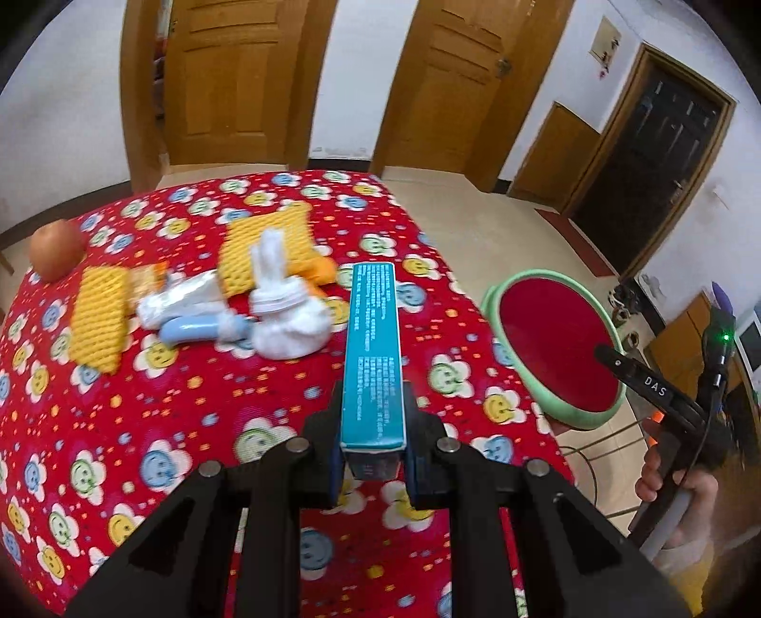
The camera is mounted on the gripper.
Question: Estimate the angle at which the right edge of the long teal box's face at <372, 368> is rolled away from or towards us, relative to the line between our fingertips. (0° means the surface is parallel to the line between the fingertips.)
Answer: 1 degree towards

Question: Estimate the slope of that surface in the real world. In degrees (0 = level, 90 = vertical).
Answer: 14 degrees

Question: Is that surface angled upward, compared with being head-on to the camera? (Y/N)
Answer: Y

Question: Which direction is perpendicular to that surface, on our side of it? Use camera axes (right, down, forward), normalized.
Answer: (0.01, -0.71, -0.70)

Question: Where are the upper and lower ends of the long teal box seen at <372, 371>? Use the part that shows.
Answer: <373, 261> and <371, 480>

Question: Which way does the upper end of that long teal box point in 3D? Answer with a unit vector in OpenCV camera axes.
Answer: (-0.01, -0.71, 0.71)

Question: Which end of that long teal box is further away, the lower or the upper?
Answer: upper

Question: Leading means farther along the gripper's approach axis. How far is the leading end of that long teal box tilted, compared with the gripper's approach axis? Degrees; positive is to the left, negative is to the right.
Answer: 0

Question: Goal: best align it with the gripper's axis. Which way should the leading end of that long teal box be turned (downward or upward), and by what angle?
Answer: turn it 31 degrees down

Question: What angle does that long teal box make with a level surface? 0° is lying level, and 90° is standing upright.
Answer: 5 degrees

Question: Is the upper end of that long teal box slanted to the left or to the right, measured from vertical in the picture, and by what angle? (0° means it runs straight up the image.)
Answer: 1 degree right

